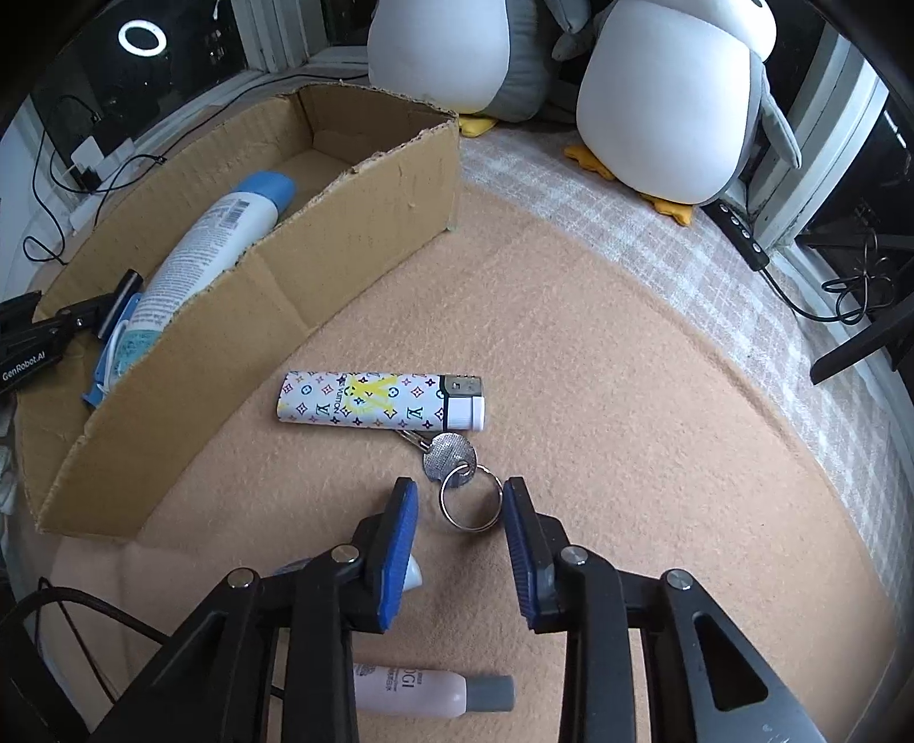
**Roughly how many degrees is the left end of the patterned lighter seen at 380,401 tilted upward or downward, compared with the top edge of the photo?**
up by 3 degrees

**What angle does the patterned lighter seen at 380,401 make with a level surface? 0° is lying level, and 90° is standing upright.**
0 degrees

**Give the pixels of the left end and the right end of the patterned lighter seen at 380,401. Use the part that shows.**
277,395 and 484,406

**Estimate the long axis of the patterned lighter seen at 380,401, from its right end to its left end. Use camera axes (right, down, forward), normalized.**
x=-1.00, y=-0.05, z=0.02

